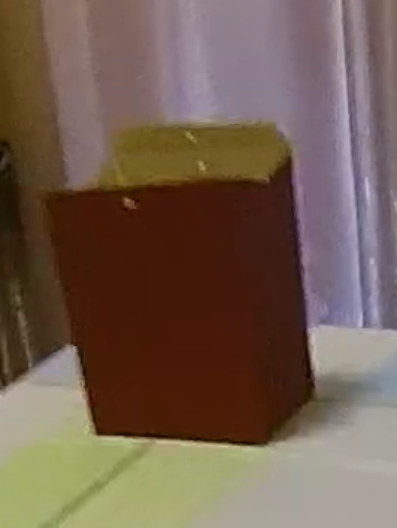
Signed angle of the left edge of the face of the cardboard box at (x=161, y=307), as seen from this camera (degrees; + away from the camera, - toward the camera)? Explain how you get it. Normal (right, down, forward): (-0.40, 0.33, -0.85)
Result: 27
